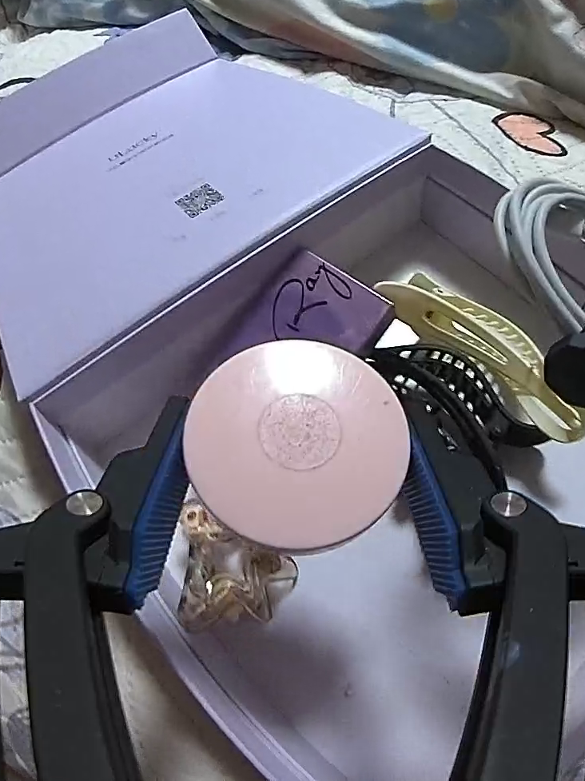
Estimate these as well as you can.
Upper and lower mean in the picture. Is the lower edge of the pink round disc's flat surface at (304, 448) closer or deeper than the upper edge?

Closer.

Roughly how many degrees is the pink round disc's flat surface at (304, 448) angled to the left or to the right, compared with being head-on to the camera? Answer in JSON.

{"direction": "right", "degrees": 3}

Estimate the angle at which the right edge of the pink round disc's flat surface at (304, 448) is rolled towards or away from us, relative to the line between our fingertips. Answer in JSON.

{"direction": "away", "degrees": 1}

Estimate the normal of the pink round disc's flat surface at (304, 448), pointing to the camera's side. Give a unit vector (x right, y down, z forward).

x=0.03, y=-0.41, z=-0.91

